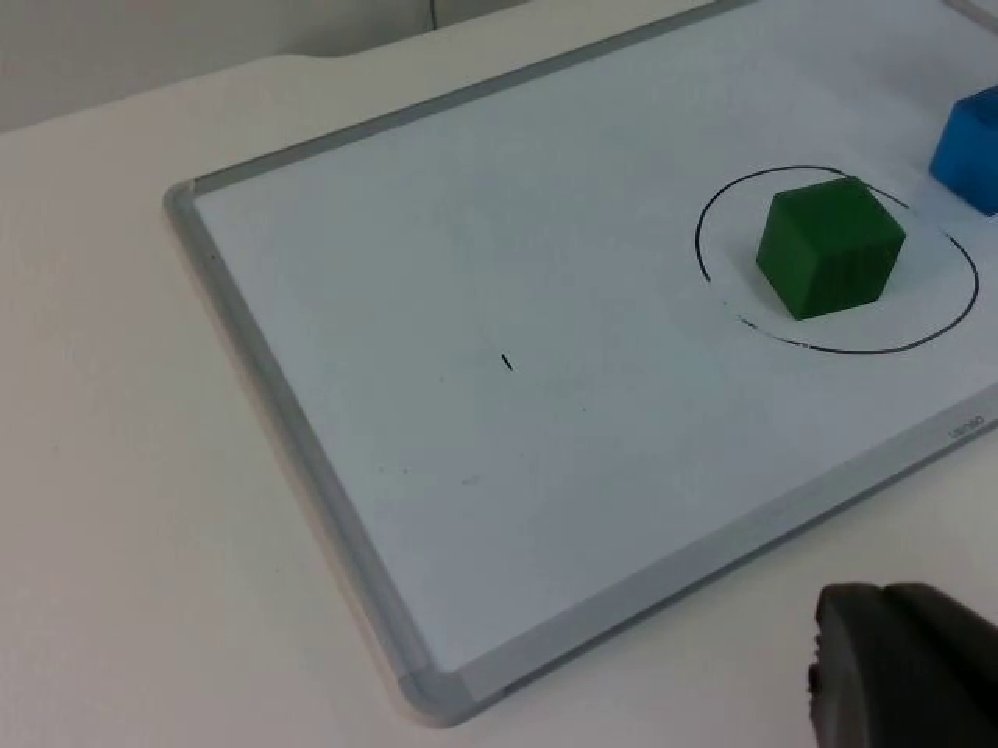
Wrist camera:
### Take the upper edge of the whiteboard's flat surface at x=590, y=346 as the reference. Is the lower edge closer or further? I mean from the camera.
Closer

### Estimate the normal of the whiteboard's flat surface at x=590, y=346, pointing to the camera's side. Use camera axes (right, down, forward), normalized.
x=-0.04, y=-0.66, z=-0.75

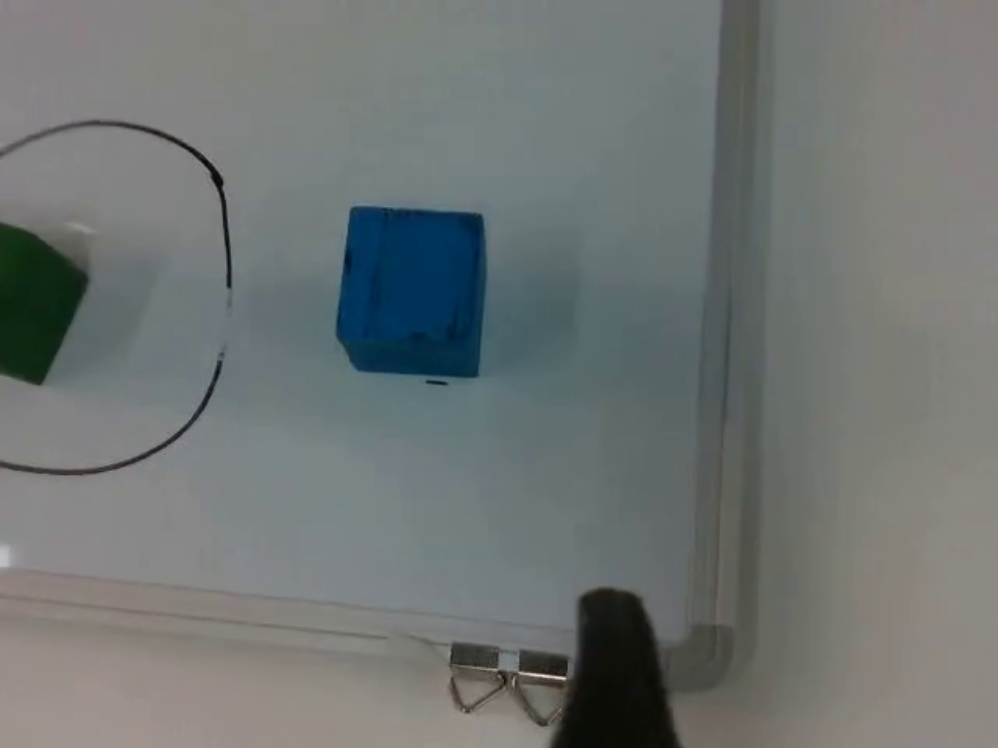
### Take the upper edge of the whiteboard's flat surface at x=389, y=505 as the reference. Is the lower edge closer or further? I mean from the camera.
Closer

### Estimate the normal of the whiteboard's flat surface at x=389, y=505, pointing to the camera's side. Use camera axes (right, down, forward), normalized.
x=-0.04, y=-0.31, z=-0.95

